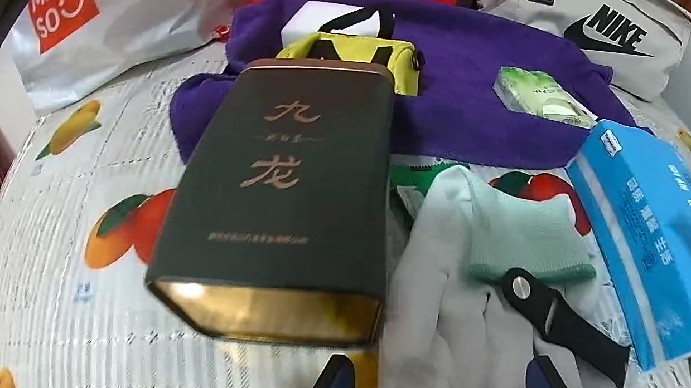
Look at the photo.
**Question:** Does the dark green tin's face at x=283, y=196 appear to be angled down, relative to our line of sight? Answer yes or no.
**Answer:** no

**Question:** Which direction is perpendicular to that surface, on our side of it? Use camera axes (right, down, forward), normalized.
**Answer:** [0.04, -0.63, -0.78]

